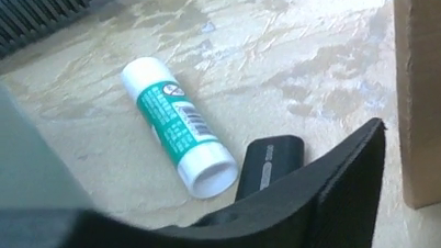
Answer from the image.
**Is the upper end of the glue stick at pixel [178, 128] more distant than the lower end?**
yes

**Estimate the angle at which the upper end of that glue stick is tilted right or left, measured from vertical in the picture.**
left by 33 degrees

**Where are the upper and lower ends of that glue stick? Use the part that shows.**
[134, 61] and [220, 192]

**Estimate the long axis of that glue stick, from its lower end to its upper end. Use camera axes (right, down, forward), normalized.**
[-0.42, -0.61, 0.68]

